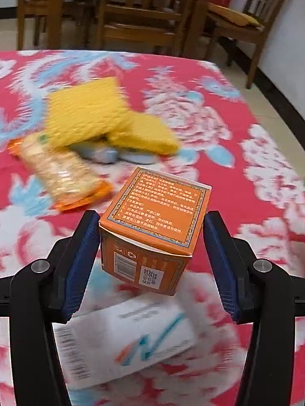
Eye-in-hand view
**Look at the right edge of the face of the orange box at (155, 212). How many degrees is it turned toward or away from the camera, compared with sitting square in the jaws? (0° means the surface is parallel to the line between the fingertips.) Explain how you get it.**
Normal (right, down, forward): x=0.10, y=-0.64, z=-0.76
Line between the fingertips: x=1.00, y=0.00, z=0.00
Result: Away from the camera by 6 deg

